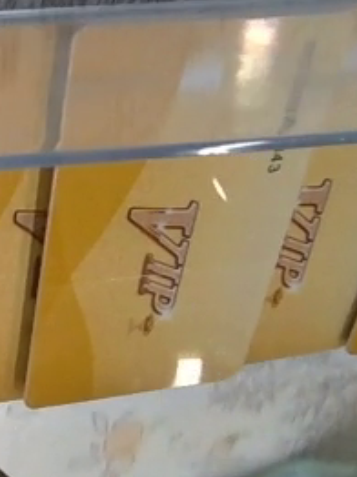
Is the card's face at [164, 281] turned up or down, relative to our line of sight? Down
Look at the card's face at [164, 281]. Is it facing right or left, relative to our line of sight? Right
